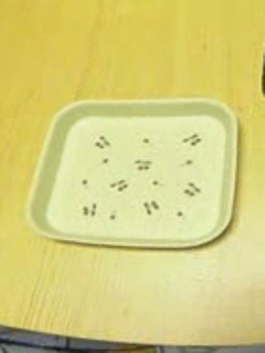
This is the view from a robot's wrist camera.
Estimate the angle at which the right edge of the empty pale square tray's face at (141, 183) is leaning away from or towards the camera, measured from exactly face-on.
15 degrees towards
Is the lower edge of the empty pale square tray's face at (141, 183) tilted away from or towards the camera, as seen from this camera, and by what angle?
18 degrees towards
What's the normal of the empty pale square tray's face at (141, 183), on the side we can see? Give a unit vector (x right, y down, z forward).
[-0.26, -0.32, -0.91]
